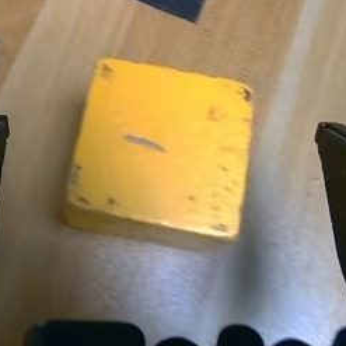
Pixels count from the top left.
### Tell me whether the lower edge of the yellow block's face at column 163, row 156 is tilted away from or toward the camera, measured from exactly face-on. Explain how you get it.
Normal (right, down, forward): [0.12, -0.26, -0.96]
Result: toward

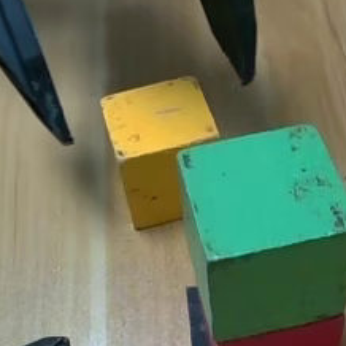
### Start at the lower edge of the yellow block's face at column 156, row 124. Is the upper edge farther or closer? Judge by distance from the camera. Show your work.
Normal (right, down, forward): [-0.08, -0.71, -0.70]
Result: farther

